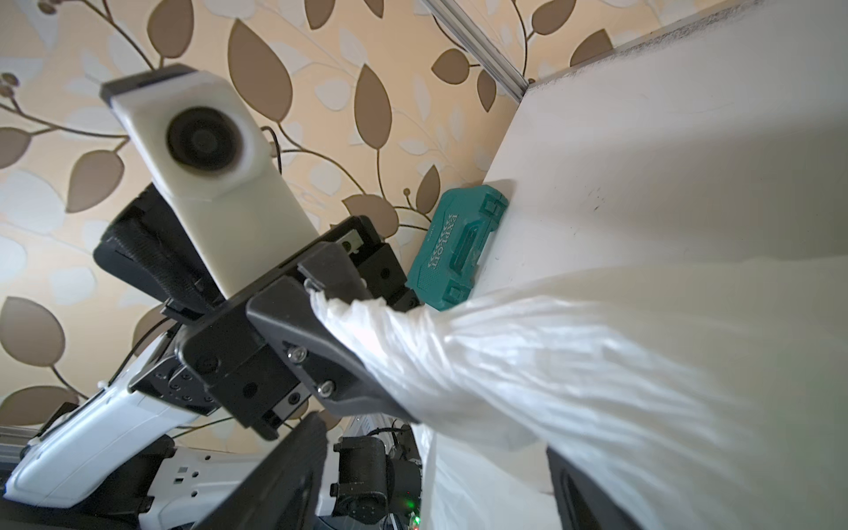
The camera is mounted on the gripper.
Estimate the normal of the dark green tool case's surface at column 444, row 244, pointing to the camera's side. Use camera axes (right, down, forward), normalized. (-0.79, -0.39, -0.46)
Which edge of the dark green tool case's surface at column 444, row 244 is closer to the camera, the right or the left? the right edge
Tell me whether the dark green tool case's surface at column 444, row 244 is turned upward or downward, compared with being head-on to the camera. upward
